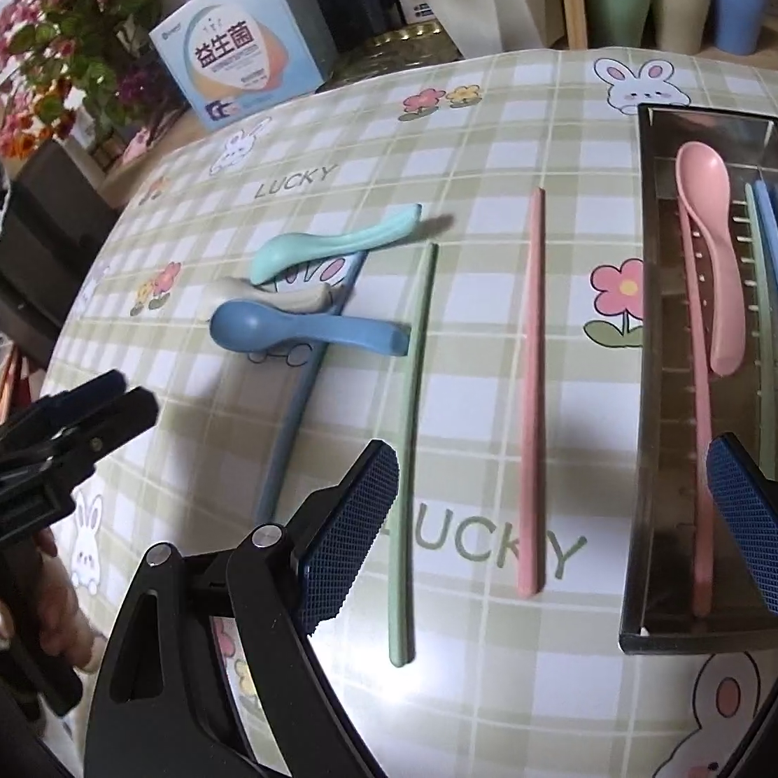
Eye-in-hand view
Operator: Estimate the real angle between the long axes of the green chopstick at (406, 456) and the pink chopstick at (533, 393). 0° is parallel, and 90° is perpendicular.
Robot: 2°.
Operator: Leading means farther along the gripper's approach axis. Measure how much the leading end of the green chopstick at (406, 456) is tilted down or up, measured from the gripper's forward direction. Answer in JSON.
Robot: {"direction": "up", "degrees": 46}
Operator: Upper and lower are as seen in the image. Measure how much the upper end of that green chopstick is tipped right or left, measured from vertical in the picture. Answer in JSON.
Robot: {"direction": "right", "degrees": 4}
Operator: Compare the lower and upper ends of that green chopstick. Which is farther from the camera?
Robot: The upper end.
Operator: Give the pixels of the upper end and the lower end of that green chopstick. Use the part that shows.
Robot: (433, 242) and (402, 667)
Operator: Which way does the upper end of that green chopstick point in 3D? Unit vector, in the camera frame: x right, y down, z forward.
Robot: (0.13, -0.93, 0.35)
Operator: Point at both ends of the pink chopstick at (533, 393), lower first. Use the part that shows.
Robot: (530, 596) and (538, 188)
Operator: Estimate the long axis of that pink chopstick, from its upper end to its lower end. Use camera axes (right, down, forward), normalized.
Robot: (-0.16, 0.93, -0.34)
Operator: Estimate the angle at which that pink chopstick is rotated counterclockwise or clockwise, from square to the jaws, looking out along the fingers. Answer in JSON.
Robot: {"direction": "none", "degrees": 0}
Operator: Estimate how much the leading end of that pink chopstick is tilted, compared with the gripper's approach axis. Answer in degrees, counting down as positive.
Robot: -46
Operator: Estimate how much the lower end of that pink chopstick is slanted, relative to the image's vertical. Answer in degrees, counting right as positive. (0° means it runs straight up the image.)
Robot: -1
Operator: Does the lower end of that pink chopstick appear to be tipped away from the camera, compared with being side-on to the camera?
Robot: No.
